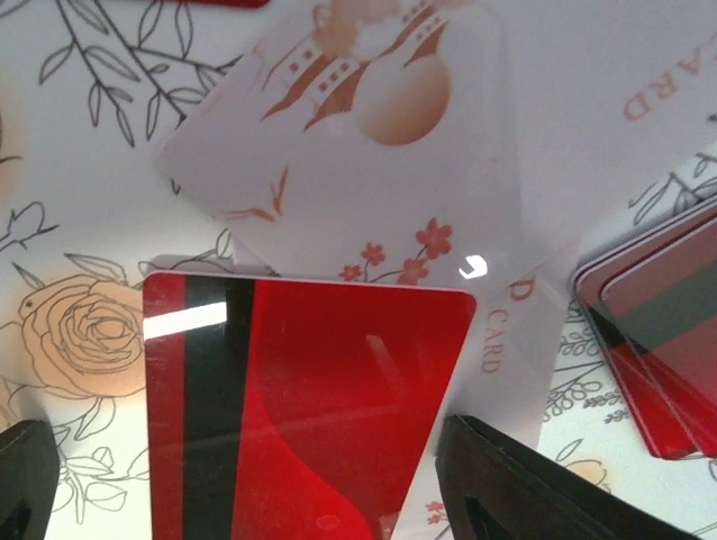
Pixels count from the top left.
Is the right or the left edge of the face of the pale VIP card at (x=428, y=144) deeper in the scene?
Right
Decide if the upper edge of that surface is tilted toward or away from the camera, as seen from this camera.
Toward
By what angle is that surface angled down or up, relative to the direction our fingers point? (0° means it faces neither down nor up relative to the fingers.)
3° down
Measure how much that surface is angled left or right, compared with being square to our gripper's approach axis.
2° right
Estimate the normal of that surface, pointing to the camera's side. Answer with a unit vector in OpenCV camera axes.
(0.21, 0.47, -0.86)
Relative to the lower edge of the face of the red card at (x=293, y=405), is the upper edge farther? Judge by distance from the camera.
No
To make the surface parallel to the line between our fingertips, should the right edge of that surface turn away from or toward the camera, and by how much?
Turn it 1° toward the camera
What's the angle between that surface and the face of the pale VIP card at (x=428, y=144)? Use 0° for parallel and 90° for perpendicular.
0°
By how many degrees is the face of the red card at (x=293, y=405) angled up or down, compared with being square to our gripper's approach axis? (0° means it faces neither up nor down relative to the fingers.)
3° down
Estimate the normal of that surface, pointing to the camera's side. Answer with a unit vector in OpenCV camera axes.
(0.20, 0.47, -0.86)
